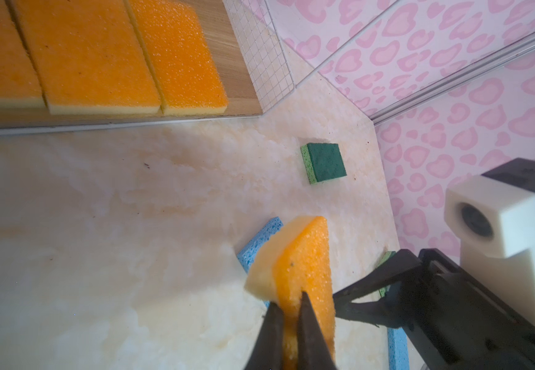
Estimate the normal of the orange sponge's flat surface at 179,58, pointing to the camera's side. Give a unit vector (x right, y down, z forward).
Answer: x=0.64, y=-0.24, z=-0.73
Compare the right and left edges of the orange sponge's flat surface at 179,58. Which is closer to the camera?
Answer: The left edge.
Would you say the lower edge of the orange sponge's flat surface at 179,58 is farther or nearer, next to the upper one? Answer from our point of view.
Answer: Nearer.
